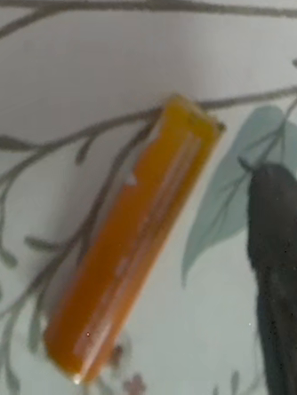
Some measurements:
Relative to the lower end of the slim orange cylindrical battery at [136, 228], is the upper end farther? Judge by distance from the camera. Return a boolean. False
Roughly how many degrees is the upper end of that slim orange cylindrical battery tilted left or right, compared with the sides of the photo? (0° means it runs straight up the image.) Right by 28 degrees
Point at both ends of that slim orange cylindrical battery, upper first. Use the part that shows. [199, 107] and [61, 370]
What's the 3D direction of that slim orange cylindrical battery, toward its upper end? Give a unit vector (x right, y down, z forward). x=0.53, y=-0.83, z=-0.17
